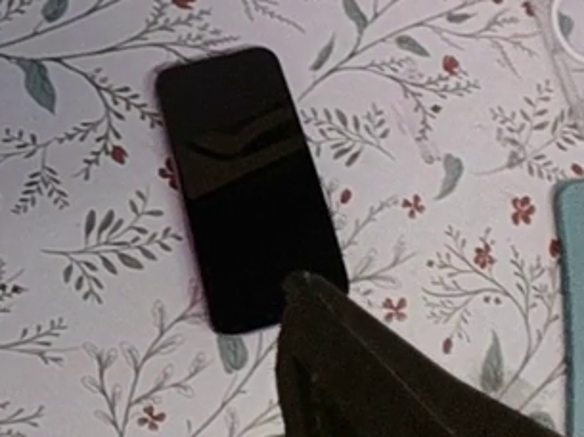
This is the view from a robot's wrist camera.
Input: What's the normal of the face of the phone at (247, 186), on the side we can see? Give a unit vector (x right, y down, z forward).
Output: x=0.22, y=-0.21, z=-0.95
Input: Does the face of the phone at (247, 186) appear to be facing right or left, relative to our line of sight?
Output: Right.
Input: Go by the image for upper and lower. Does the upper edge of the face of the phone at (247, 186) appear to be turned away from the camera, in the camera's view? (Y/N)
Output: Y
